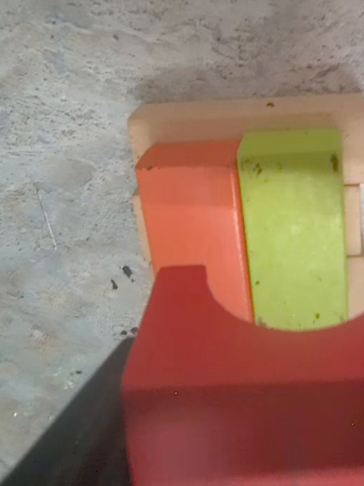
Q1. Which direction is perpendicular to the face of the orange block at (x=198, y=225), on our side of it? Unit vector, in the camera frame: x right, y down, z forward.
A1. [-0.26, 0.55, -0.79]

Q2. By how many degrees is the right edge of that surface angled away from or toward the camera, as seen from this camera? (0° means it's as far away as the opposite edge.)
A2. Toward by 16 degrees

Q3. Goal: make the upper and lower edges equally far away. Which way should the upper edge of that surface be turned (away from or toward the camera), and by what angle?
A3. Turn it away from the camera by 33 degrees

